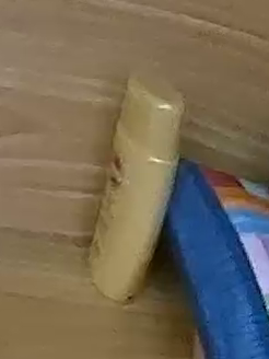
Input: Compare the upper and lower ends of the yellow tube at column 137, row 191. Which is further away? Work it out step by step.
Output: Ends: lower column 109, row 299; upper column 157, row 82
Axis, upper to lower (right, down, forward): (-0.24, 0.87, 0.43)
Result: The lower end
